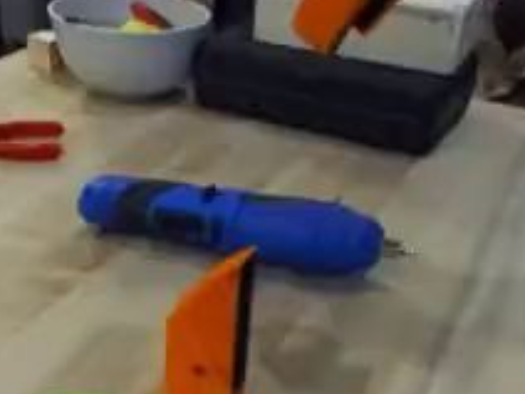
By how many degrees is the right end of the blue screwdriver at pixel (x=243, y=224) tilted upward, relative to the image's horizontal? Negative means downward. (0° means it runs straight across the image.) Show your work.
Ends: right (x=406, y=254); left (x=80, y=194)
Result: -11
